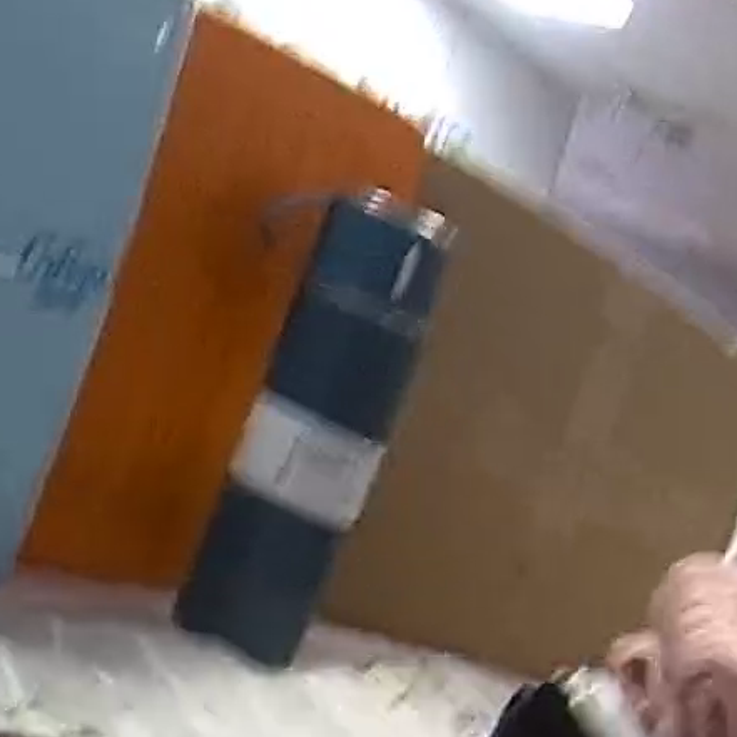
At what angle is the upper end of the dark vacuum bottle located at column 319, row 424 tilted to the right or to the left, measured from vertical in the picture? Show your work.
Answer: Ends: upper column 399, row 198; lower column 227, row 648
Result: right by 21 deg
